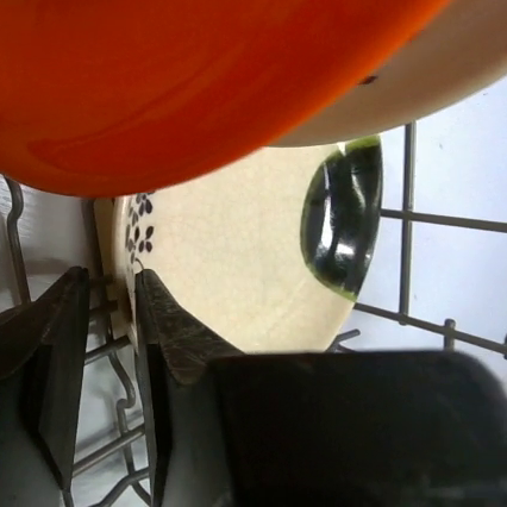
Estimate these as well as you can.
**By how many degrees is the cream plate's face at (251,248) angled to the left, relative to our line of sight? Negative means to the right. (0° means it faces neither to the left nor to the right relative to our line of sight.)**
-46

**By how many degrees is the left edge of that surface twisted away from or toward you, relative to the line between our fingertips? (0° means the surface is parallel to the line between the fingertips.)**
toward me by 30 deg

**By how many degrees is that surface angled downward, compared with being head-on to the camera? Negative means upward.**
14

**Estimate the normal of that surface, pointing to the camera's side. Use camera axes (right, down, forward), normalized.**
[0.71, 0.18, -0.69]

